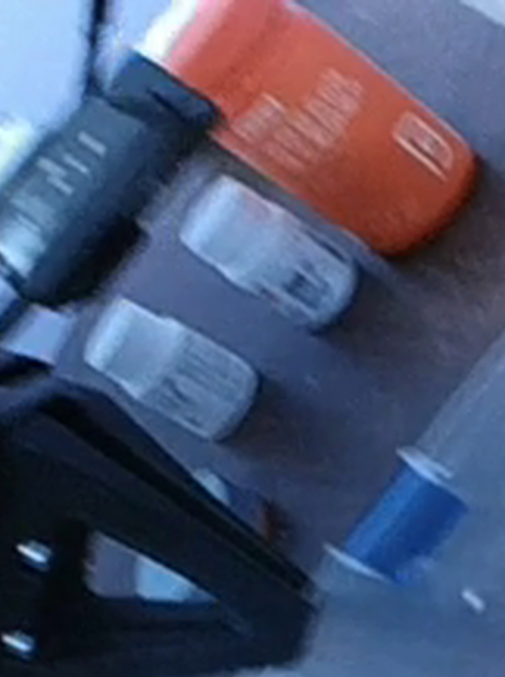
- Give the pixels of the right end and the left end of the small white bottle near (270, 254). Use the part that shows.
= (345, 305) and (195, 203)
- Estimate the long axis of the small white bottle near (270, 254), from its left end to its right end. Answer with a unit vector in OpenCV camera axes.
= (0.79, 0.52, 0.32)
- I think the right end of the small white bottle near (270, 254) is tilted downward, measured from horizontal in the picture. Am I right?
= yes
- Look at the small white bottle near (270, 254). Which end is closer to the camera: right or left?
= left
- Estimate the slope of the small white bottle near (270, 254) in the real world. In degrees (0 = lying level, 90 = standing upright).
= 86°
